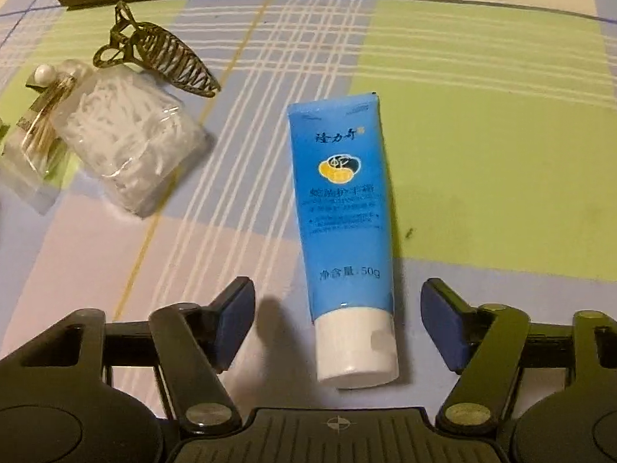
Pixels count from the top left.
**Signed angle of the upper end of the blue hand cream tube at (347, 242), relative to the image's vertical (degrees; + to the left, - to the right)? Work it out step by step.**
Ends: upper (336, 96); lower (357, 388)
Result: 4

